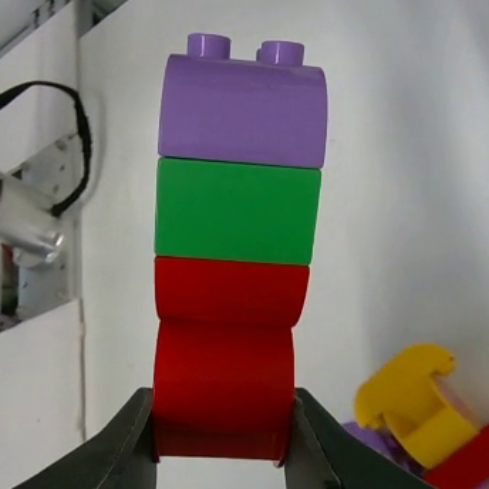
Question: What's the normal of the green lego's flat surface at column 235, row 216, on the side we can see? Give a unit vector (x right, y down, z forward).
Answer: x=0.04, y=0.31, z=-0.95

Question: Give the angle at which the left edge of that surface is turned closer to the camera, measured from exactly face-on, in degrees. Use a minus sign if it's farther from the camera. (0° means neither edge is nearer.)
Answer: 2

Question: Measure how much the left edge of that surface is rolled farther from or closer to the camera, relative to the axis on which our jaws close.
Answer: 1° closer to the camera

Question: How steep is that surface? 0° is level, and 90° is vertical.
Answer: 53°

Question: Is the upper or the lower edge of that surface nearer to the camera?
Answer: the upper edge

